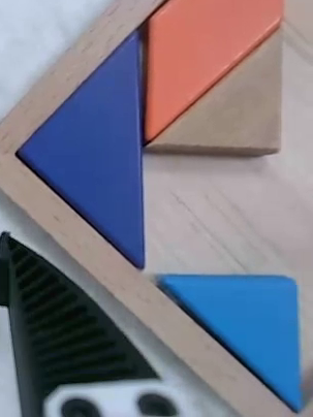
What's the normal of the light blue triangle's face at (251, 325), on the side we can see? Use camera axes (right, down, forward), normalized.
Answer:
x=0.25, y=0.01, z=-0.97
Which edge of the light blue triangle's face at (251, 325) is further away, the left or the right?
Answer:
the right edge
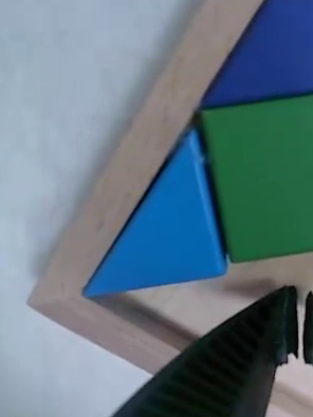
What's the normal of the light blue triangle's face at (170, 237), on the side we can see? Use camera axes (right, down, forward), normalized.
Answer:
x=-0.29, y=0.19, z=-0.94
